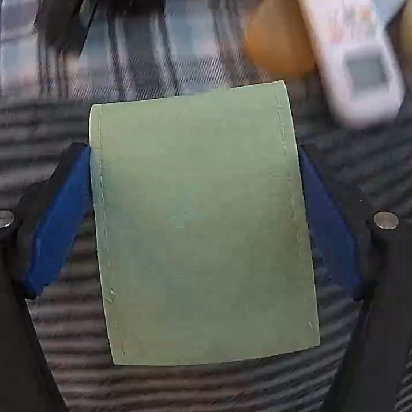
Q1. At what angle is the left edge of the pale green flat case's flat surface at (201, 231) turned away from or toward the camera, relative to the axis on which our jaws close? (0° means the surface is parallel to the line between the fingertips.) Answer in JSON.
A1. {"direction": "away", "degrees": 4}

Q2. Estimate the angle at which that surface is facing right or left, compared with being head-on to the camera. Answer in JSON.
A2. {"direction": "left", "degrees": 2}

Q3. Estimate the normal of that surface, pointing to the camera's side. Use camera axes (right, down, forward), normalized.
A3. (-0.02, -0.04, -1.00)

